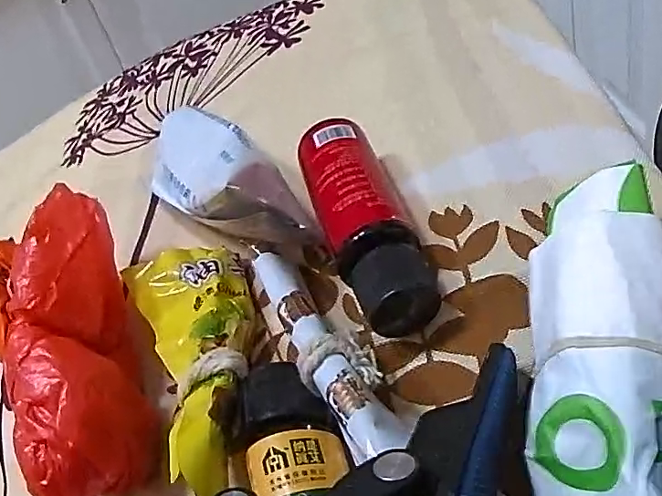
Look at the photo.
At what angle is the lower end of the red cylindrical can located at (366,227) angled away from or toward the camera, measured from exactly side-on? toward by 42°
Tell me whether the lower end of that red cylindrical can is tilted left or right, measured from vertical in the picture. right
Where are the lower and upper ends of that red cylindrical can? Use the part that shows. (415,331) and (323,120)
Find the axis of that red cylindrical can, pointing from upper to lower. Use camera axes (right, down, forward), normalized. x=0.28, y=0.72, z=-0.63
